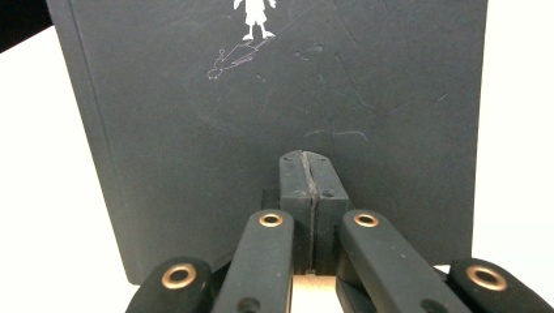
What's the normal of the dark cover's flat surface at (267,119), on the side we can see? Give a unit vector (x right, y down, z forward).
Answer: (-0.05, 0.22, -0.97)
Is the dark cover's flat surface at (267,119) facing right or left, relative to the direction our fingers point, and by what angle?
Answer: 3 deg left
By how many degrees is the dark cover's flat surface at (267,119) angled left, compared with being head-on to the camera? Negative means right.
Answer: 5
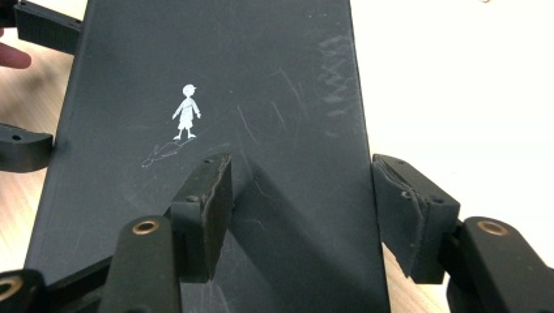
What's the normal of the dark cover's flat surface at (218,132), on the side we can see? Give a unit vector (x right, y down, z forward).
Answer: (-0.18, -0.29, -0.94)
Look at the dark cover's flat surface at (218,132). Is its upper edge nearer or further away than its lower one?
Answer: further away
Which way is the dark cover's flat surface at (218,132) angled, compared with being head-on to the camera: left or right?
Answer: left
